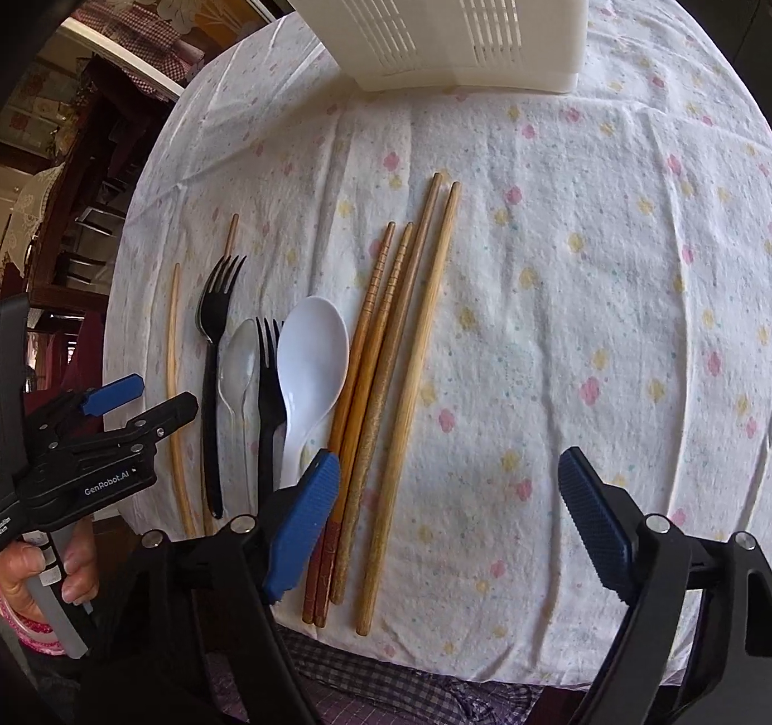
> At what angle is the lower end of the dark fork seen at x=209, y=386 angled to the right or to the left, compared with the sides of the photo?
1° left
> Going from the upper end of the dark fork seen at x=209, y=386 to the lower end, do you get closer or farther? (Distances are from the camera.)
farther
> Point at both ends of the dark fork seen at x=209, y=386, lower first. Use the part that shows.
x=217, y=518 and x=223, y=254
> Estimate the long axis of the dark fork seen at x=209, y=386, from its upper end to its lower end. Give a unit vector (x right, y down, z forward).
[-0.12, 0.99, 0.09]
